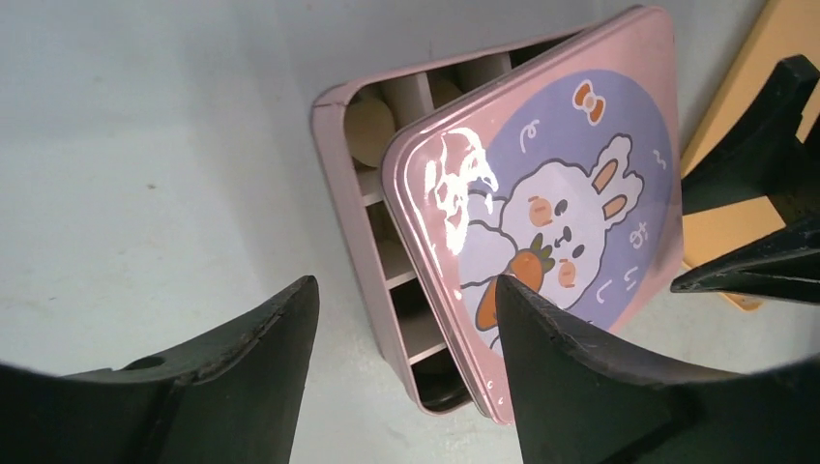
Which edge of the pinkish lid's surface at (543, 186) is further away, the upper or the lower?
lower
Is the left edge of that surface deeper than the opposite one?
no
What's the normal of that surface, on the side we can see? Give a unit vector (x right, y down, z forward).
(0.48, 0.27, -0.83)
